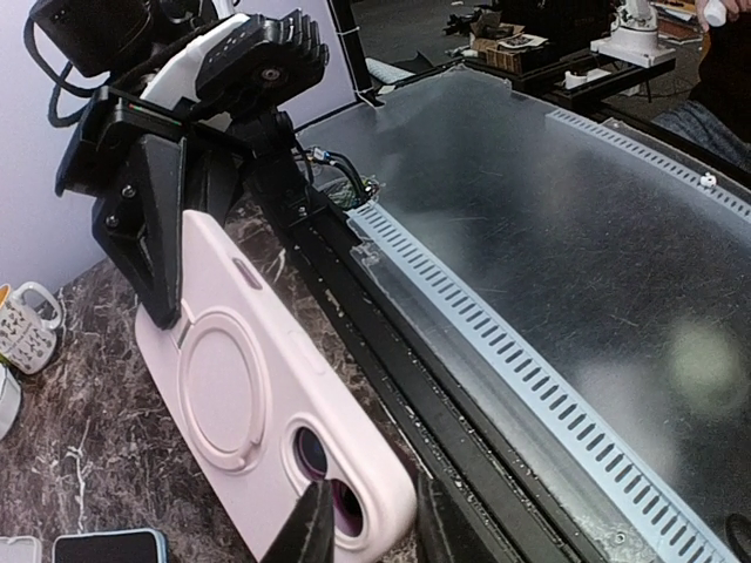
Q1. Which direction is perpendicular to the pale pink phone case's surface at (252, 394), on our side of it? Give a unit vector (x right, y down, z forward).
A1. [-0.57, -0.09, -0.81]

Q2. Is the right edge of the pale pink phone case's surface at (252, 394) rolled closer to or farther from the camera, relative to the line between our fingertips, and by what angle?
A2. Closer by 35 deg

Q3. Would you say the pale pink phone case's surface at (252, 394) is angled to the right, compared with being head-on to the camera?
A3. No

